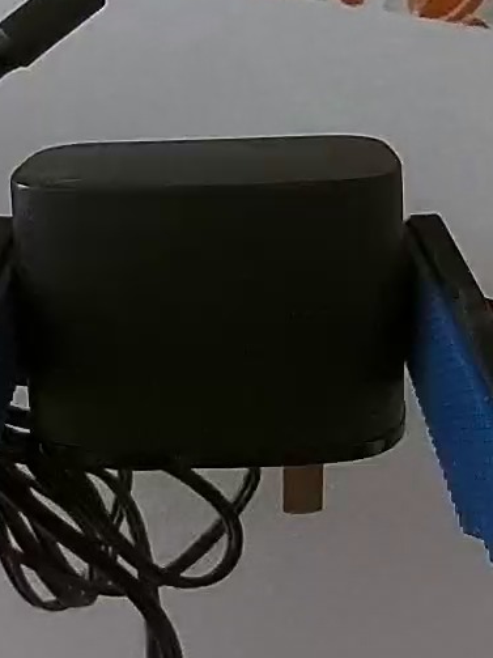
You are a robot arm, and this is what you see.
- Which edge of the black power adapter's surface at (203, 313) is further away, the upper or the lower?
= Lower.
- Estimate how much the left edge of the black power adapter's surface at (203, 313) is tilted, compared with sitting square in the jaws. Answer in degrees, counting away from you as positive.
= 3
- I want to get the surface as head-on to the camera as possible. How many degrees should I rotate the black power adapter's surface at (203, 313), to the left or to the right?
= Turn it right by 4 deg.
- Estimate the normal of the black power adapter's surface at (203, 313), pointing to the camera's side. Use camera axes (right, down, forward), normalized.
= (-0.01, 0.23, -0.97)
